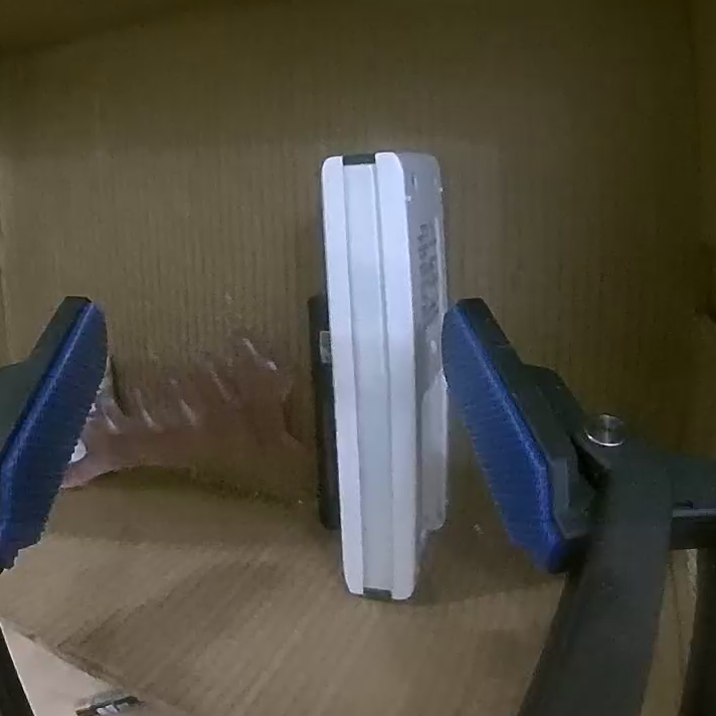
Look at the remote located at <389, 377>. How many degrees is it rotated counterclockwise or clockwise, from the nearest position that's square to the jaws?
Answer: 4° counterclockwise
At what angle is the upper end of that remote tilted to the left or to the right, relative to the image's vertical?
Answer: 1° to the left
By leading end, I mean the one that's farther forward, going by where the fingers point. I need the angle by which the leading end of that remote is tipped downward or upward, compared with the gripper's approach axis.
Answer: 72° upward
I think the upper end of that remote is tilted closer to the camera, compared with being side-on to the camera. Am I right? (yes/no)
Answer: yes
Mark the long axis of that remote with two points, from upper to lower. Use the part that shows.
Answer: <379, 151> and <388, 600>
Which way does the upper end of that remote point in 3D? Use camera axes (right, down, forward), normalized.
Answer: (-0.04, -0.96, -0.28)
